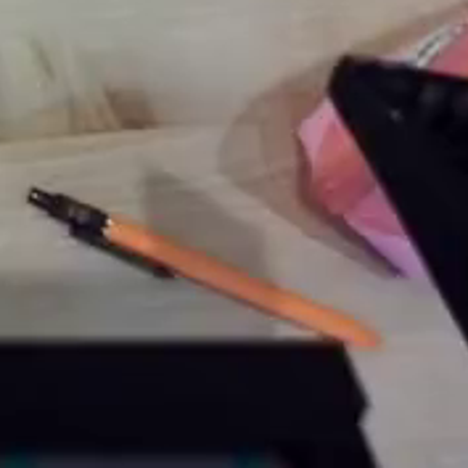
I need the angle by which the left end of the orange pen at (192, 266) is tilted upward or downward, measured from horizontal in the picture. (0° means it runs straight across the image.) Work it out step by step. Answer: Ends: left (27, 200); right (379, 342)
Result: 22 degrees up
